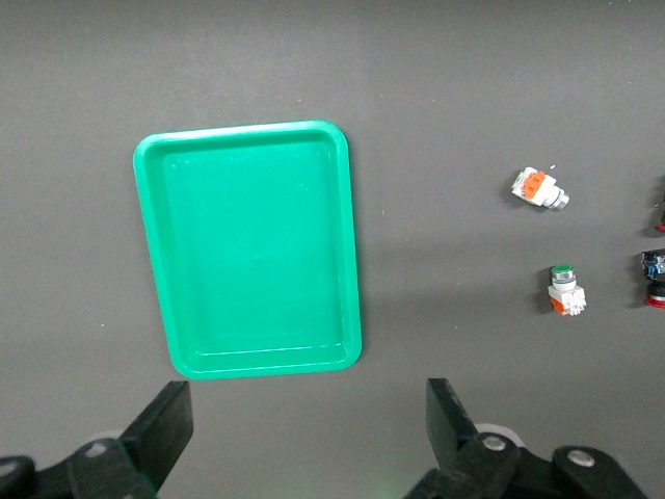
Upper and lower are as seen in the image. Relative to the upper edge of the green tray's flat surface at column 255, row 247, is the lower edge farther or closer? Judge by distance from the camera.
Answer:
Farther.
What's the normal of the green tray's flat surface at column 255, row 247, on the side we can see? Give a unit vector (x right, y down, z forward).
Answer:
[0.00, 0.23, -0.97]
